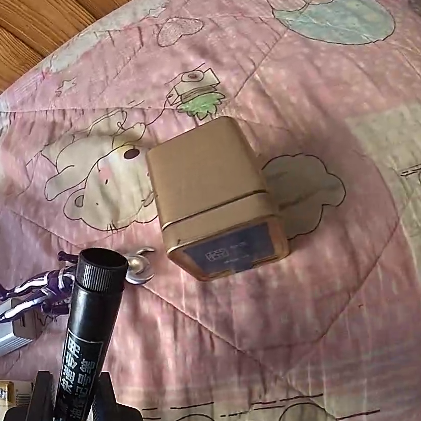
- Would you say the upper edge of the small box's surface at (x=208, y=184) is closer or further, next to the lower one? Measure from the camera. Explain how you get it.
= Normal (right, down, forward): [-0.30, -0.41, -0.86]
Result: Further
